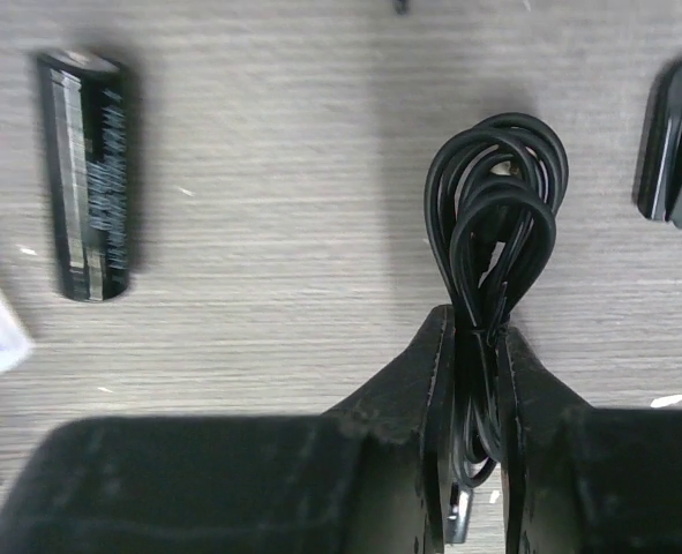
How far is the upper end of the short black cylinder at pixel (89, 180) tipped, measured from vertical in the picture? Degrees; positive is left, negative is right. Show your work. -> Ends: upper (79, 50); lower (97, 301)
Result: 4
